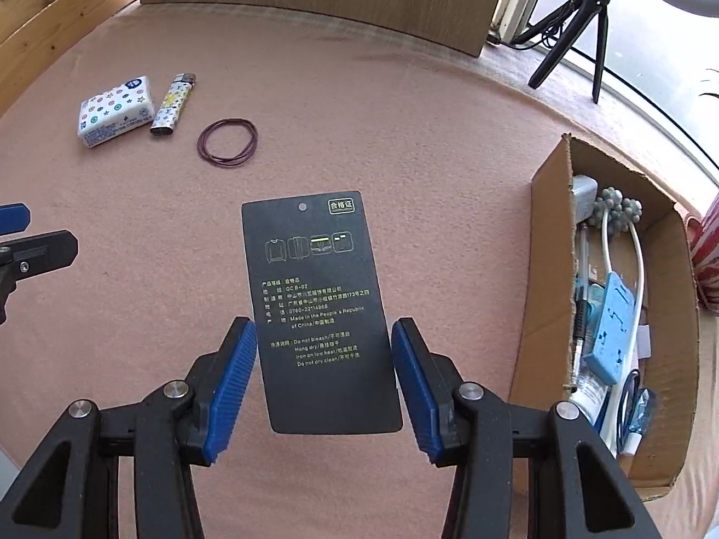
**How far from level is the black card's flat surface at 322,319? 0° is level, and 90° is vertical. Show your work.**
Normal (right, down, forward): (0.12, -0.16, -0.98)
Up: (0.14, -0.37, -0.92)
Result: 12 deg.

